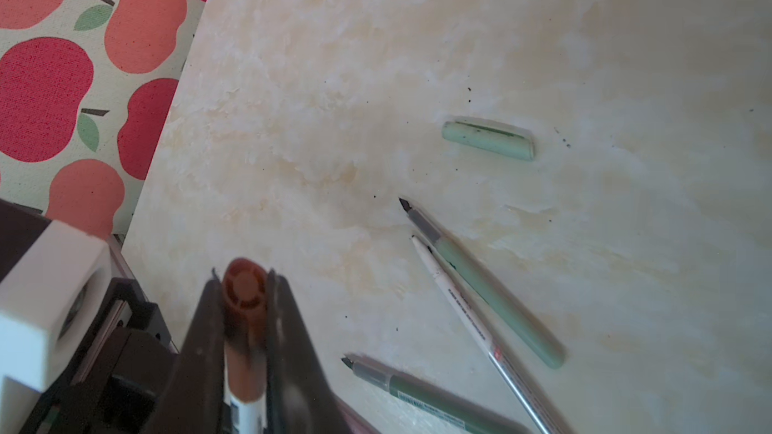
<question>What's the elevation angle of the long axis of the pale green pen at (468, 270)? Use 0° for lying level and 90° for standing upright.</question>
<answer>0 deg</answer>
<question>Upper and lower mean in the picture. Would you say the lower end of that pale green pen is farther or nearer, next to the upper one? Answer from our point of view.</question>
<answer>nearer</answer>
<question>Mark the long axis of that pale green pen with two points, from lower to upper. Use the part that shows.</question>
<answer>(561, 365) and (398, 199)</answer>
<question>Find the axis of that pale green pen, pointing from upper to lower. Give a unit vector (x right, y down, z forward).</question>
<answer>(0.63, 0.67, -0.38)</answer>
